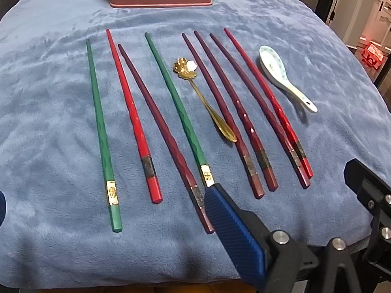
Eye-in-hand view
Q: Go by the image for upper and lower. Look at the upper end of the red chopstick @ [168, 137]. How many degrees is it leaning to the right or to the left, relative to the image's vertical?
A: to the left by 26°
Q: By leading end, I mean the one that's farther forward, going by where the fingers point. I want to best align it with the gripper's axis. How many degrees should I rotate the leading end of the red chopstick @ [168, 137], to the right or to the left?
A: turn it to the right by 16°
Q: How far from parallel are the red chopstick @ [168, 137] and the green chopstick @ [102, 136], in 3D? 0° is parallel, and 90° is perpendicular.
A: 7°
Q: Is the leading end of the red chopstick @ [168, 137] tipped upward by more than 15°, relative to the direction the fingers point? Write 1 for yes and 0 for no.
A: 1
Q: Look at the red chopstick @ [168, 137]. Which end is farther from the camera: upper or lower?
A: the upper end
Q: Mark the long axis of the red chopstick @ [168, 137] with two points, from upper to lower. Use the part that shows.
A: [118, 44] and [212, 233]
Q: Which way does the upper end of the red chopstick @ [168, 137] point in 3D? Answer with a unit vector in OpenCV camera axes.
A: x=-0.44, y=-0.80, z=0.41
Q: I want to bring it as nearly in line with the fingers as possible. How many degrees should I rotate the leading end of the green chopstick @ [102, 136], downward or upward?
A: turn it downward by 35°
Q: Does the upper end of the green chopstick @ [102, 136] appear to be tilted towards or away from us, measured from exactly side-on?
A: away from us
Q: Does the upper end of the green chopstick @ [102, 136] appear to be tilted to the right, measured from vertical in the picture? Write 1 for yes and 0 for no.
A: 0
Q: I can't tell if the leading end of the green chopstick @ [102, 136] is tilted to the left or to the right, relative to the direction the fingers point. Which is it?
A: to the left
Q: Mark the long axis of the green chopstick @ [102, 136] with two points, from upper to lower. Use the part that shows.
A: [87, 39] and [117, 232]
